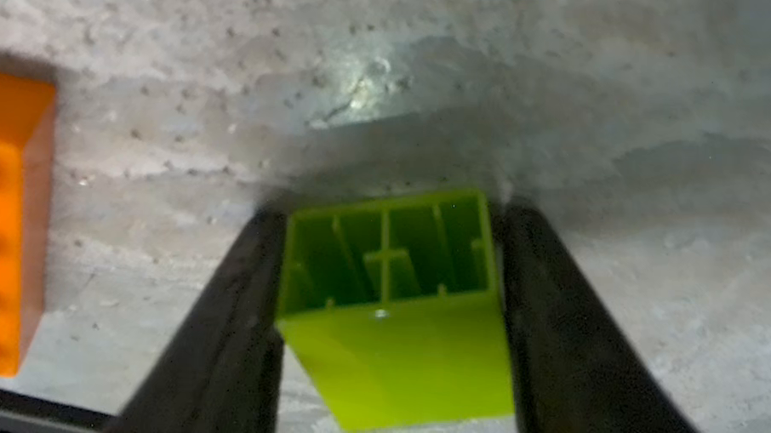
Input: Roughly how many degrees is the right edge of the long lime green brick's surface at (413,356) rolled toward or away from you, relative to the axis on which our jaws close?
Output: Away by 1°
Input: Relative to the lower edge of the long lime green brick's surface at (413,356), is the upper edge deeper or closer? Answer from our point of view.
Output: Closer
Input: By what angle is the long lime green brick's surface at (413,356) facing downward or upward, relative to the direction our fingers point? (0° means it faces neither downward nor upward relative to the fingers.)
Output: Down by 4°
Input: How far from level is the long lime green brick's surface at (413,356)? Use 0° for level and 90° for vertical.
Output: 3°
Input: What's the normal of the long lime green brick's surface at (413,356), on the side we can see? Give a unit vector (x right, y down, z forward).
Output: x=0.00, y=0.83, z=-0.55
